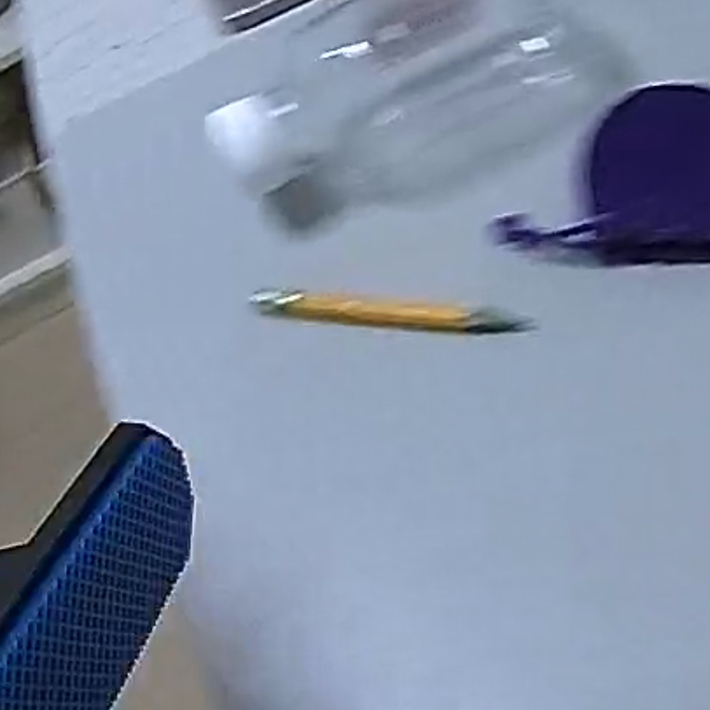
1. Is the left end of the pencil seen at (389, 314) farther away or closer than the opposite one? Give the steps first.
Ends: left (252, 302); right (527, 324)
Axis, right to left (right, down, forward): x=-0.91, y=-0.08, z=0.40
Result: farther away
